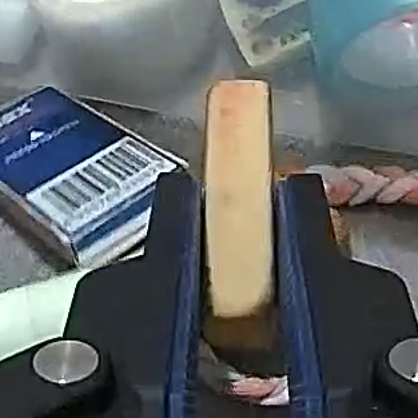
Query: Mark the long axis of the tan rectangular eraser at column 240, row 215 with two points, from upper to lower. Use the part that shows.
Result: column 236, row 80 and column 243, row 350
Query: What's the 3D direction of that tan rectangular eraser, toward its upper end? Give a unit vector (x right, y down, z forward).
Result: x=0.00, y=-0.83, z=0.56
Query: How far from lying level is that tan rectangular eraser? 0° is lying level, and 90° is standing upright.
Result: 3°.
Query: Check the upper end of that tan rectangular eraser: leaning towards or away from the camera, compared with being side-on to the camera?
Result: Away.
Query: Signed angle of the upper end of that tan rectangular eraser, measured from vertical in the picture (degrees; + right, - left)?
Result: -1
